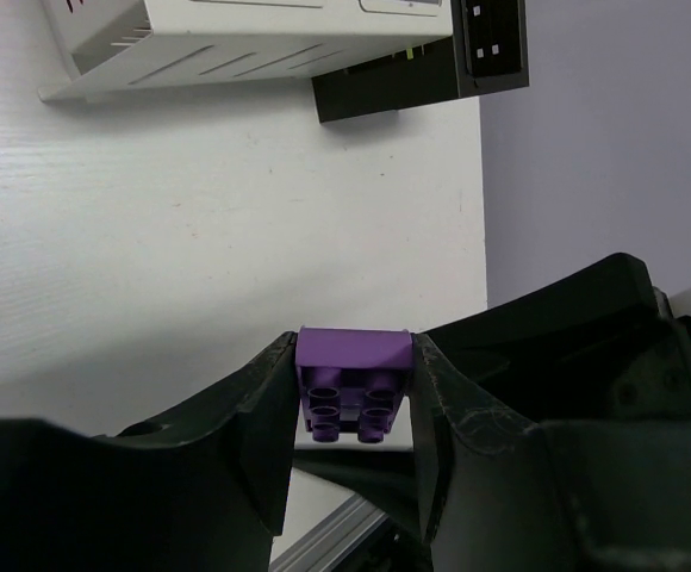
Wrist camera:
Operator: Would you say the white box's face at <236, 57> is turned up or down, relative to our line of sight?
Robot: down
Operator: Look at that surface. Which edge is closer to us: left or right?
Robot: left
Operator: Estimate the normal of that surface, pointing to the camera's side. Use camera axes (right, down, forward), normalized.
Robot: [0.20, 0.93, 0.31]
